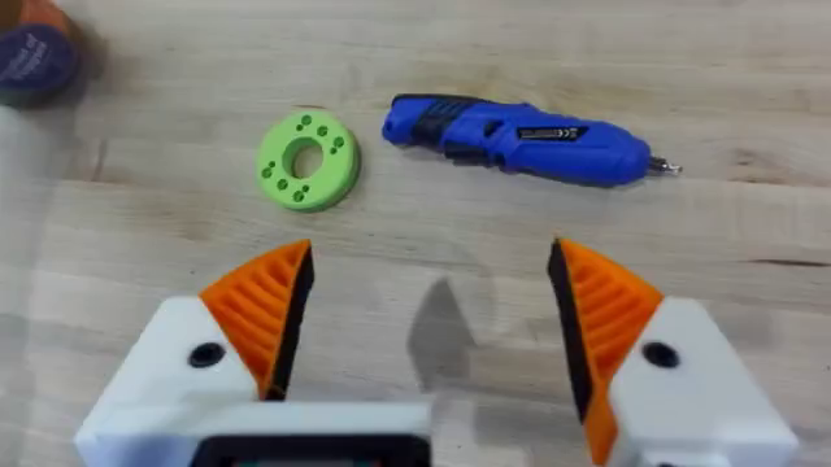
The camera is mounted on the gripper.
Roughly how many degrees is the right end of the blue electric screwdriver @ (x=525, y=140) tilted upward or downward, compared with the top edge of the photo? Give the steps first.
Ends: right (x=681, y=170); left (x=385, y=113)
Result: 11 deg down

